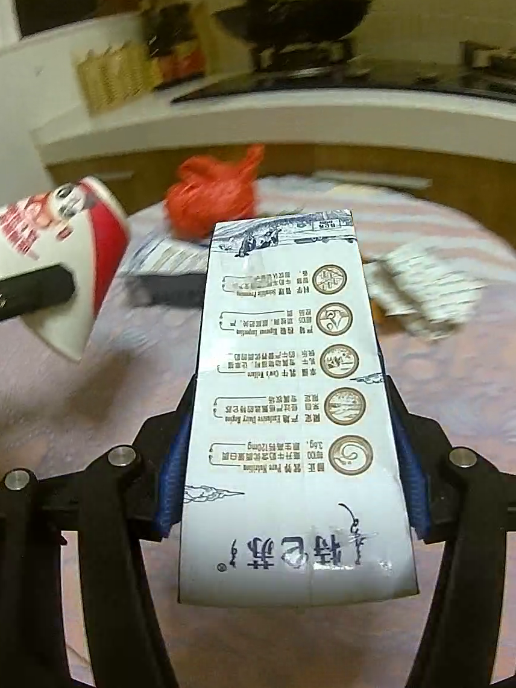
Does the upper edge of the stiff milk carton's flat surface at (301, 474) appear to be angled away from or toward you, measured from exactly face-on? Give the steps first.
Normal (right, down, forward): (-0.15, -0.57, -0.81)
Result: Away
